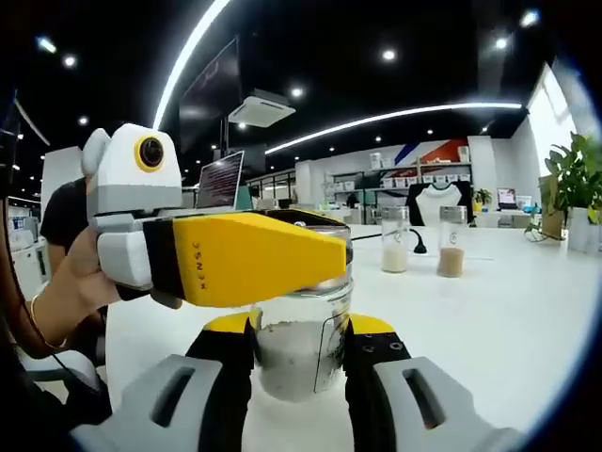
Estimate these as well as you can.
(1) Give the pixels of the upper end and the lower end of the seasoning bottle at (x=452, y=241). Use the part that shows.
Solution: (x=451, y=206) and (x=449, y=276)
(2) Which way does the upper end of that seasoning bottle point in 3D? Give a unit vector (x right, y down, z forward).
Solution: [-0.06, -1.00, -0.04]
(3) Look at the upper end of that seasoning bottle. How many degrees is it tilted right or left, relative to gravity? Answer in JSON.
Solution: {"direction": "left", "degrees": 3}
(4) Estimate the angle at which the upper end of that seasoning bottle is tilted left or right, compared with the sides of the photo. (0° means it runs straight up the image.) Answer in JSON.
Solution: {"direction": "right", "degrees": 1}
